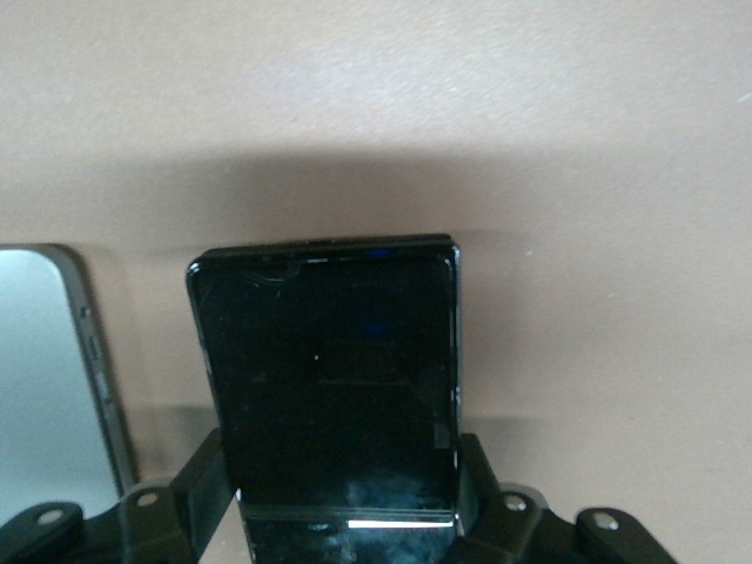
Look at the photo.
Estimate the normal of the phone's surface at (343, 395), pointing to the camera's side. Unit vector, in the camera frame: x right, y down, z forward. (-0.05, 0.30, -0.95)
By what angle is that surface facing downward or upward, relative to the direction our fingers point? 11° downward
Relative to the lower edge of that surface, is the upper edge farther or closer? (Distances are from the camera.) closer
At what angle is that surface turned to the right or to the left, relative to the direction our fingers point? 3° to the left
